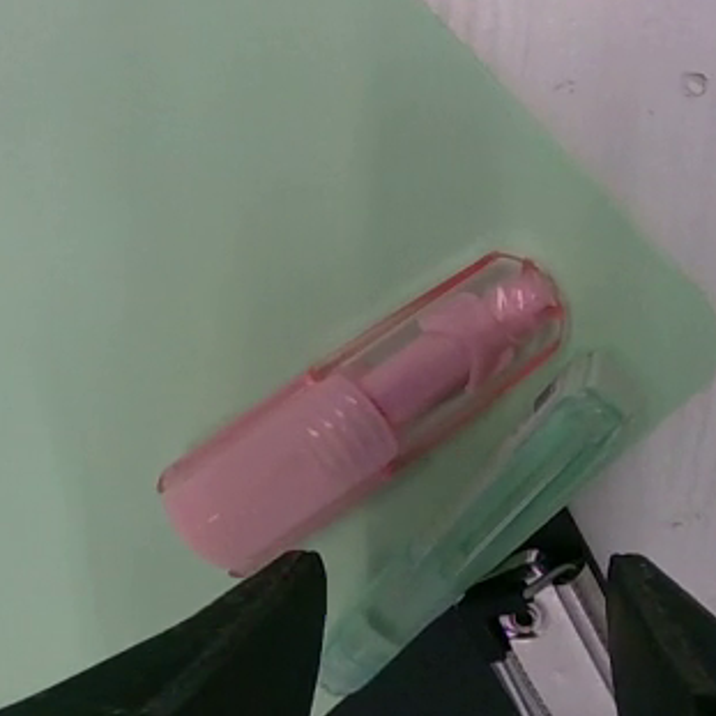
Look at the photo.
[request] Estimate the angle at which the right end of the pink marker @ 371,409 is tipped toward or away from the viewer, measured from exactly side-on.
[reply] 19° toward
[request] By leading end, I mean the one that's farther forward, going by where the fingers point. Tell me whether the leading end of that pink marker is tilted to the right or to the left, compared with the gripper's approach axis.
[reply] right
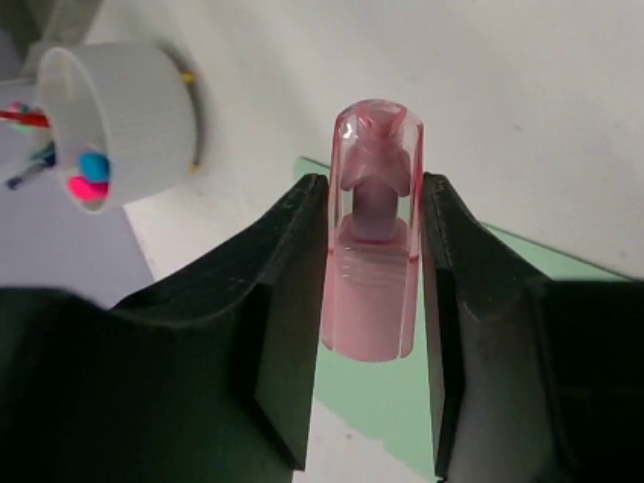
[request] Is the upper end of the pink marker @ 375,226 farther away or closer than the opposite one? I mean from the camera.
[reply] closer
